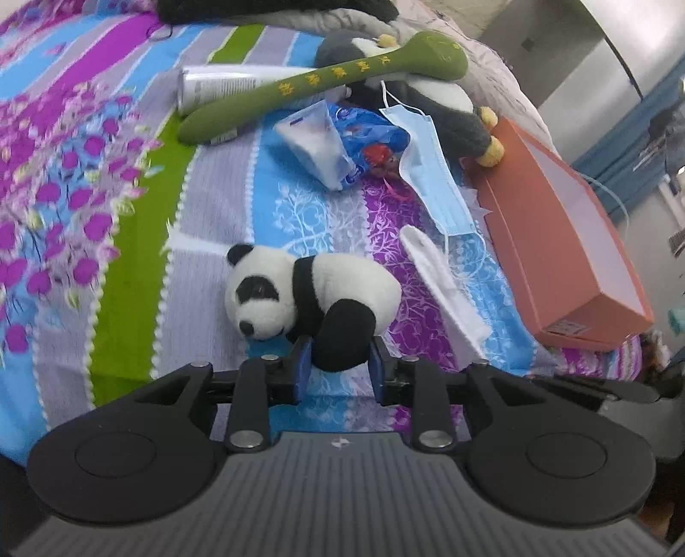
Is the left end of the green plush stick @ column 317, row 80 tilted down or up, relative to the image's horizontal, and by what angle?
17° down

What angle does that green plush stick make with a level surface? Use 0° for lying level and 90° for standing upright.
16°

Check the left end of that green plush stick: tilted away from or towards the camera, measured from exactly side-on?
Towards the camera

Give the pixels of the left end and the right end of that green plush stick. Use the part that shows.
column 178, row 138 and column 464, row 49

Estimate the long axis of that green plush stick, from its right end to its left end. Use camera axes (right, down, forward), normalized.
x=-0.79, y=0.53, z=-0.31

